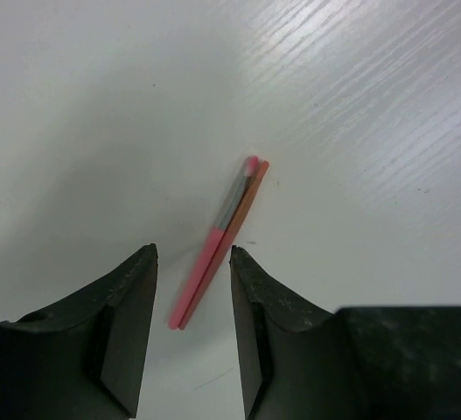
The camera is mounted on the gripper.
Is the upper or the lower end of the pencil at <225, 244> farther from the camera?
lower
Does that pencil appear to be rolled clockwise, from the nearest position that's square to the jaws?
yes
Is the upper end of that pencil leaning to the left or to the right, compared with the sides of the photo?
right
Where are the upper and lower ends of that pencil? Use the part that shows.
<267, 161> and <181, 329>
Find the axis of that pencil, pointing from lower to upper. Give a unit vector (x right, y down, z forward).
(0.42, -0.85, -0.31)
